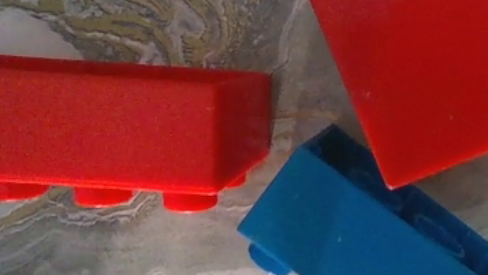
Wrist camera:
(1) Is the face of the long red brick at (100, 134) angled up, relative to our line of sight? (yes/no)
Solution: No.
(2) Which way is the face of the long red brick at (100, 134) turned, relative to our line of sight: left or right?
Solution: Left.
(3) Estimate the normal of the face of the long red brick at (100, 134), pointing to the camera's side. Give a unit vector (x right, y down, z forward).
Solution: (-0.30, 0.15, -0.94)
